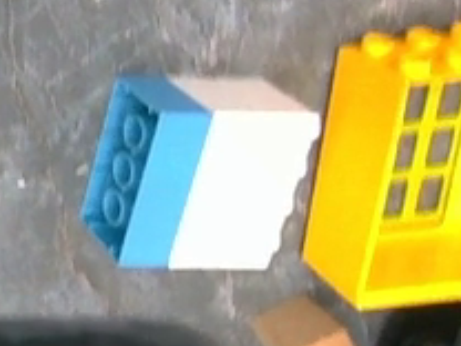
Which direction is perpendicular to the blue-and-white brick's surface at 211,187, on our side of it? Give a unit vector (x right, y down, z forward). (0.51, 0.47, -0.72)
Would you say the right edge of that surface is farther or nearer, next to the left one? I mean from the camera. Farther.
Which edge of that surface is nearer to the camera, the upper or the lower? Upper.
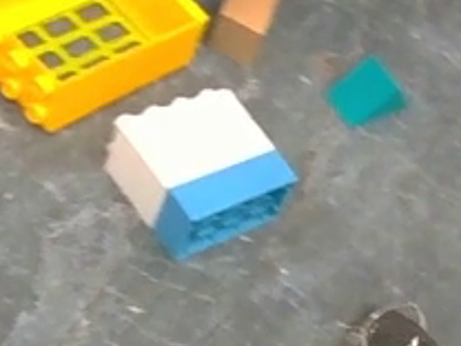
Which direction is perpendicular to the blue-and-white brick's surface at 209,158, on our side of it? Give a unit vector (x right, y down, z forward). (0.30, -0.61, -0.73)
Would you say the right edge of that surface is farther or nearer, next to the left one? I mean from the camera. Farther.
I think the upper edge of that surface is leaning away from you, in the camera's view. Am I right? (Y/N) Y
